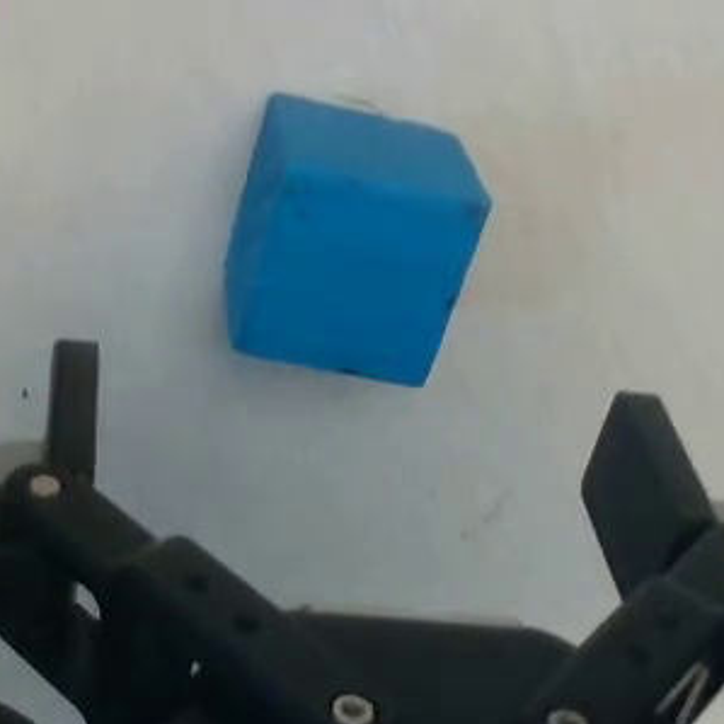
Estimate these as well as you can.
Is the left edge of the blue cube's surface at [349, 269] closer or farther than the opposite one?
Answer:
closer
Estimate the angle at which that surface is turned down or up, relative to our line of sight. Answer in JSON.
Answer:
{"direction": "down", "degrees": 23}
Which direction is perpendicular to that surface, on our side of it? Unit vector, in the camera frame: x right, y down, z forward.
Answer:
(0.14, 0.45, -0.88)
